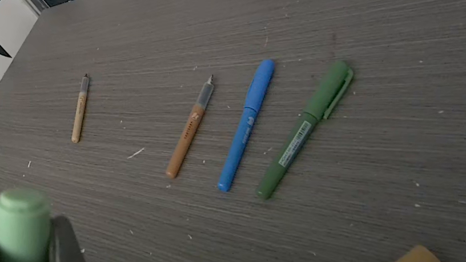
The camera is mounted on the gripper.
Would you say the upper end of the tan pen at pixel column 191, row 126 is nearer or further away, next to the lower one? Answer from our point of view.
further away

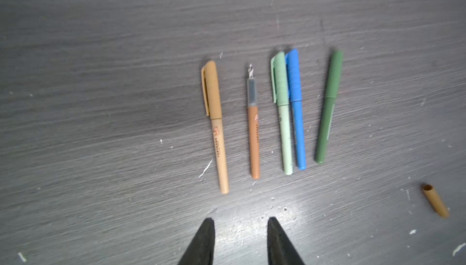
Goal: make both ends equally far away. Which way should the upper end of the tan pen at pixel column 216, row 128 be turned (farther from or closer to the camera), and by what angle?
0°

